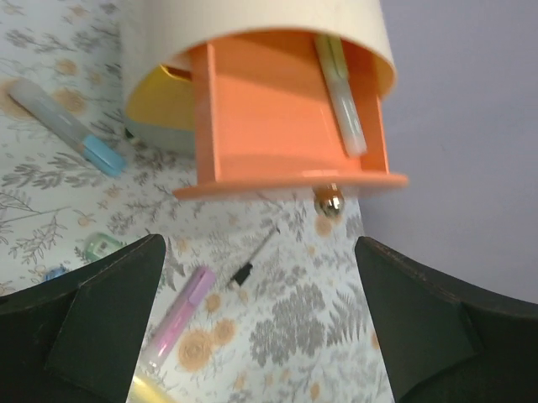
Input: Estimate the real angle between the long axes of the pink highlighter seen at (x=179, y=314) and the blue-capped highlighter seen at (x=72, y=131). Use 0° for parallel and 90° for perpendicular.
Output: 90 degrees
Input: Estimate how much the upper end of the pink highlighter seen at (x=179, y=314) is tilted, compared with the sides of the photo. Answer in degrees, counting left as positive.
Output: -33
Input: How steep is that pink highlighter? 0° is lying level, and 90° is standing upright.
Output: 6 degrees
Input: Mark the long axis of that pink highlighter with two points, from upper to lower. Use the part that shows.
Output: (x=209, y=268) and (x=146, y=366)
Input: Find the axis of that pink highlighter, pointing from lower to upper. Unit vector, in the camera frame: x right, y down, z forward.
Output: x=0.47, y=-0.77, z=0.43
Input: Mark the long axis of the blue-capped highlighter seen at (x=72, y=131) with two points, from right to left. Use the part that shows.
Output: (x=121, y=171) and (x=13, y=83)
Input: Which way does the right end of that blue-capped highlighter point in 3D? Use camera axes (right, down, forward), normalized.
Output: x=0.65, y=0.64, z=0.41
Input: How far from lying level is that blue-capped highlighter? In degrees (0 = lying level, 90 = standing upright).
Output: 0 degrees
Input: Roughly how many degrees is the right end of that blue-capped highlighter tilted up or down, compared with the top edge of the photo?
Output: down by 39 degrees
